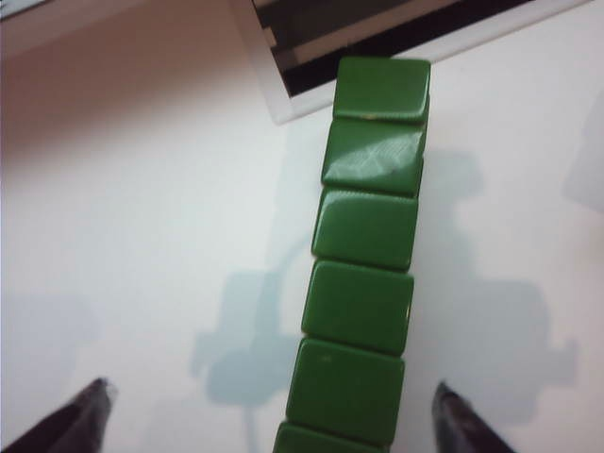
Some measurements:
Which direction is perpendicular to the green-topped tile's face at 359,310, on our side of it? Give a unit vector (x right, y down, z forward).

(-0.14, -0.25, -0.96)

